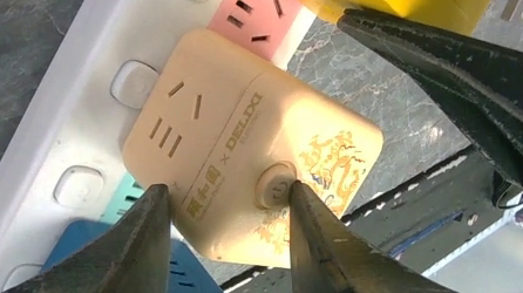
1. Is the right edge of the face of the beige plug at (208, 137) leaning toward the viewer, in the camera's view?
Yes.
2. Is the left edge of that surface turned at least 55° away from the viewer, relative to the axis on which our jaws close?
No.
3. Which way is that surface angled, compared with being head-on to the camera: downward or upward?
Up.
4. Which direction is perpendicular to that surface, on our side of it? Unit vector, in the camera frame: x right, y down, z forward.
[-0.64, -0.23, -0.73]
